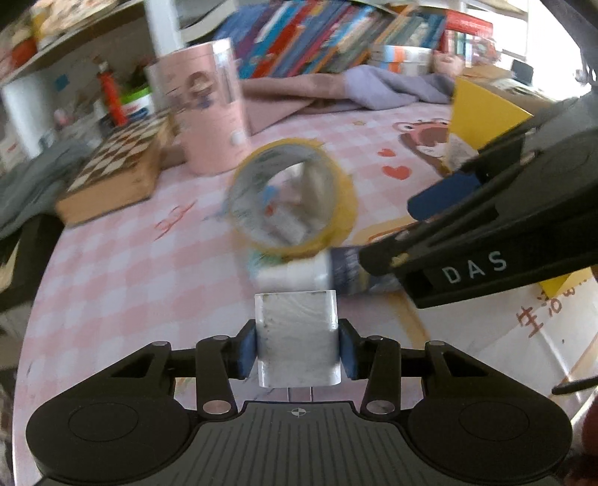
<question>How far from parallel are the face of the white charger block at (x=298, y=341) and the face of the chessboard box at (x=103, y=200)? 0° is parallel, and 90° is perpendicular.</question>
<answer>53 degrees.</answer>
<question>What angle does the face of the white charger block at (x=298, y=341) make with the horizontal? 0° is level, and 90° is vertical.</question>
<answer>31 degrees.</answer>
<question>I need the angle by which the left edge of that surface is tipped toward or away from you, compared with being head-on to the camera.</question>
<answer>Away by 3 degrees.</answer>
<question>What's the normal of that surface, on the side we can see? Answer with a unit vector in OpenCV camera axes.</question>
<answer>x=-0.05, y=-0.23, z=-0.97</answer>
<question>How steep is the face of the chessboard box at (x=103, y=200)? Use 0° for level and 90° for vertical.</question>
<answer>83 degrees.</answer>
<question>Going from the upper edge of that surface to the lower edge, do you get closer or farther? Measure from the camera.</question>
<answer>Farther.</answer>
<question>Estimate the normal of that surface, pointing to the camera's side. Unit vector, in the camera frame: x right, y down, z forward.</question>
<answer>x=0.21, y=0.59, z=-0.77</answer>
